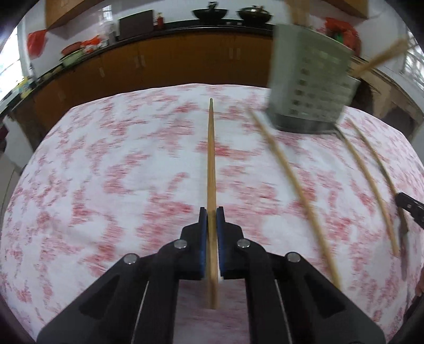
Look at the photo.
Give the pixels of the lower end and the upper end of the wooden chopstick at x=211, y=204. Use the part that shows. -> x=212, y=309 and x=210, y=98
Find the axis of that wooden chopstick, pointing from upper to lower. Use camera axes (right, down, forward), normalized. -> (0.01, 0.77, -0.64)
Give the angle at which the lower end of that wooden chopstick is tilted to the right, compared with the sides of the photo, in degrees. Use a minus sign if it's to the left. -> 1
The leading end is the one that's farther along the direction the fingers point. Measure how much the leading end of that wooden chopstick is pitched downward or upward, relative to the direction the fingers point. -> Up by 35°.
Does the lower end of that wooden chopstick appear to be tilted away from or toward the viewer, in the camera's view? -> Toward.
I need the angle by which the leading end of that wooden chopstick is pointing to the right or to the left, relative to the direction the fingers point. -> 0°.
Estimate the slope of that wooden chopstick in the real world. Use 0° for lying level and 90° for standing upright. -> 1°.
